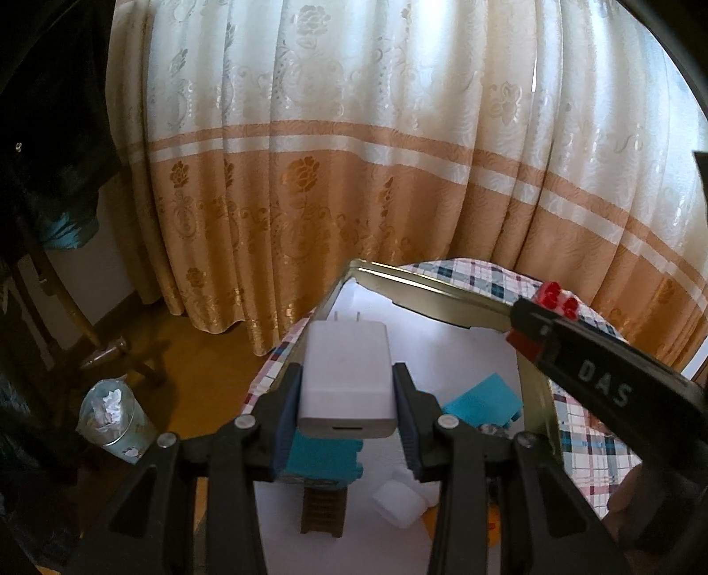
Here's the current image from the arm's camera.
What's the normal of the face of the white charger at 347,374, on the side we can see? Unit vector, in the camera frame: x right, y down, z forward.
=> (0.02, -0.75, -0.66)
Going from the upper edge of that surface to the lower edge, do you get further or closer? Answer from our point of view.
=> closer
